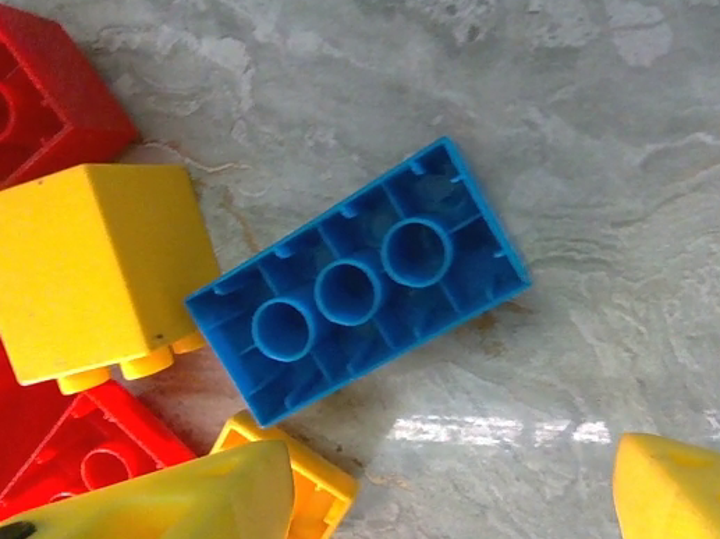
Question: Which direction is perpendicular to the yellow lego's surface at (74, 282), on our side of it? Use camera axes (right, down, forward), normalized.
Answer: x=-0.28, y=0.18, z=-0.94

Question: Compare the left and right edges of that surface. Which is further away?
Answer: Left.

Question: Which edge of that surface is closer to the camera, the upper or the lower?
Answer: Upper.

